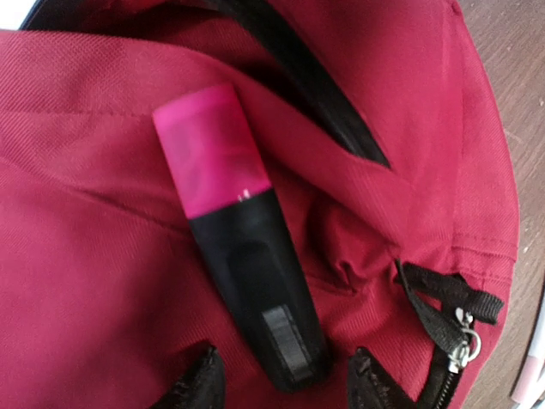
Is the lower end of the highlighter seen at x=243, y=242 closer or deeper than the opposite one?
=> Deeper.
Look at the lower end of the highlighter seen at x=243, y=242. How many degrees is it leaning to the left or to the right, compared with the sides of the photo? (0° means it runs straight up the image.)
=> Right by 21 degrees.
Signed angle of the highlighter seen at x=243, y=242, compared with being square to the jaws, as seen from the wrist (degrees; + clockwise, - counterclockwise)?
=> -20
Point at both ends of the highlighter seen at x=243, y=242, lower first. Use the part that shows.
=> x=305, y=387 and x=191, y=93
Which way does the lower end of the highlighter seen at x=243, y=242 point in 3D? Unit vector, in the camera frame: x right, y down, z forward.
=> (0.33, 0.93, 0.14)
